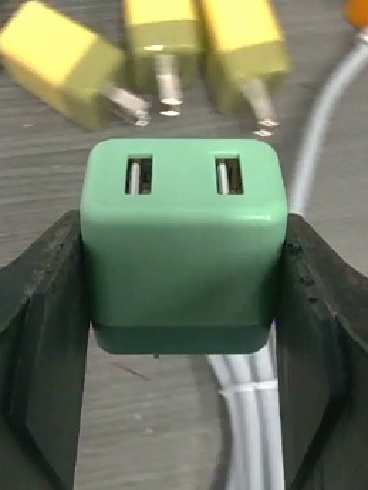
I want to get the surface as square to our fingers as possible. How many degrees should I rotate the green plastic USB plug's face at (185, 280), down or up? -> turn it down by 18 degrees
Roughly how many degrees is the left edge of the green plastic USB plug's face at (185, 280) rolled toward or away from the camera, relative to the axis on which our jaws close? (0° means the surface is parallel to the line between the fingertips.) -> 0 degrees
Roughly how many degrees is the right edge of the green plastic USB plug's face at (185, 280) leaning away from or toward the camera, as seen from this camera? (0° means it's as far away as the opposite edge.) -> 0 degrees
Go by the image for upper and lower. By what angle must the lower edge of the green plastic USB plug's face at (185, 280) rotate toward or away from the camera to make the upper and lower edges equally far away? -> turn it toward the camera by 43 degrees
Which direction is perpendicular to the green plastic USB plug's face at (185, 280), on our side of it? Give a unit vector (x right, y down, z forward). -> x=-0.01, y=0.64, z=-0.77
